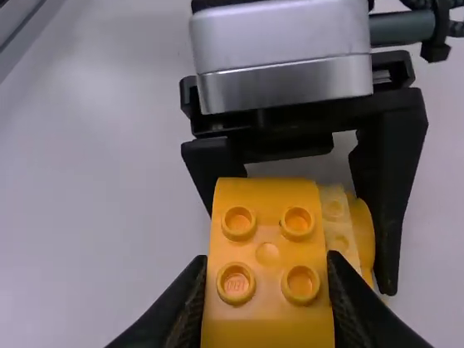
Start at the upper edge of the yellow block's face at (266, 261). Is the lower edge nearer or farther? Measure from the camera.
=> nearer
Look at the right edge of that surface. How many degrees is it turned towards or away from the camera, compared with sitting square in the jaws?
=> 2° away
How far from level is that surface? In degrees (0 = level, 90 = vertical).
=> 6°
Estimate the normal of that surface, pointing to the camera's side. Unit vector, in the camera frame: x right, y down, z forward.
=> [-0.06, -0.54, -0.84]
